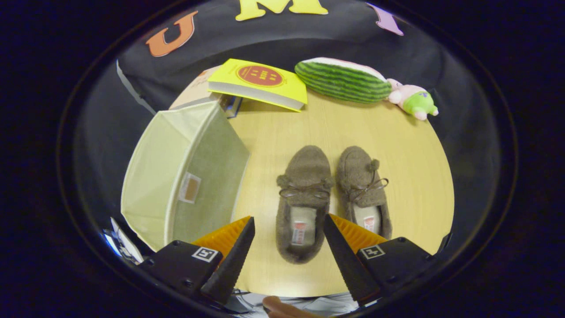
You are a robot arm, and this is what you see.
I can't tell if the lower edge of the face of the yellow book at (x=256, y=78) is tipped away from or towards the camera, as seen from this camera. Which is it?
towards
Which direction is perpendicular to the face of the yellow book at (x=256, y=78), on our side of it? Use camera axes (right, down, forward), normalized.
x=0.35, y=-0.34, z=-0.87
